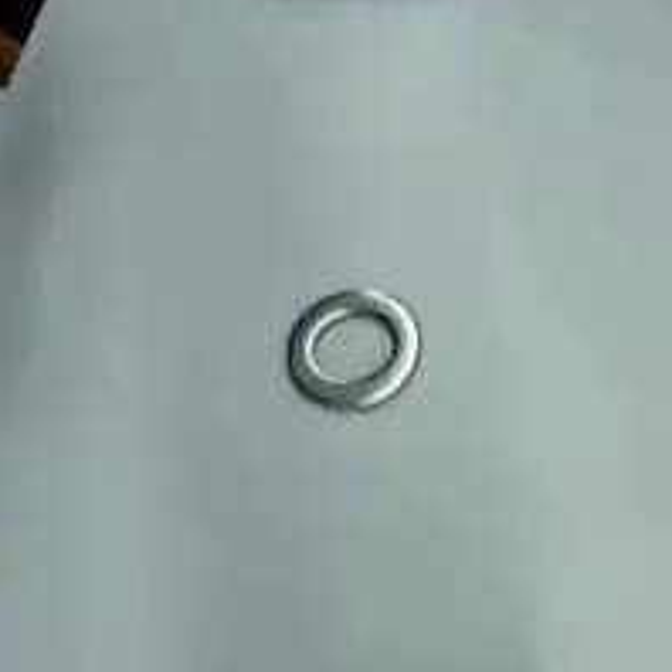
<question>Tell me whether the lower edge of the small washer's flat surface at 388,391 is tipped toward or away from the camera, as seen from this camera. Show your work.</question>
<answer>Normal (right, down, forward): [-0.17, -0.53, -0.83]
Result: toward</answer>
